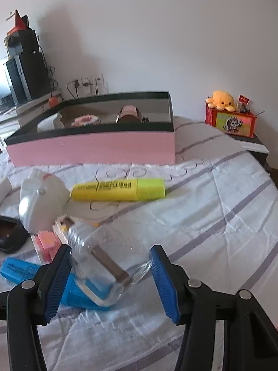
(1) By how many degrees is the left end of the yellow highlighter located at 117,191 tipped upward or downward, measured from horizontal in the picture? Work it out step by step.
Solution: Ends: left 70,193; right 164,188
Result: Downward by 3°
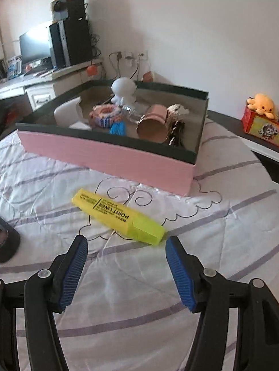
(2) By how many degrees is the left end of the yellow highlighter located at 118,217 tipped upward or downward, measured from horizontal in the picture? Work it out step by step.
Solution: Ends: left 74,194; right 163,239
Result: Upward by 27°
